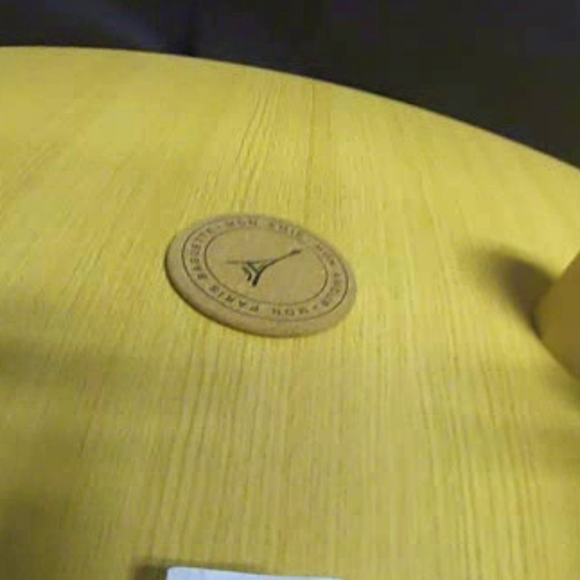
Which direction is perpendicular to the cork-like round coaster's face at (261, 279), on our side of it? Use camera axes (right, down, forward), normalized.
(0.27, -0.72, -0.64)
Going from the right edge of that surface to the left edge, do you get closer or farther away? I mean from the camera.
Closer
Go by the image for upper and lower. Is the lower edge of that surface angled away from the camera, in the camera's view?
No
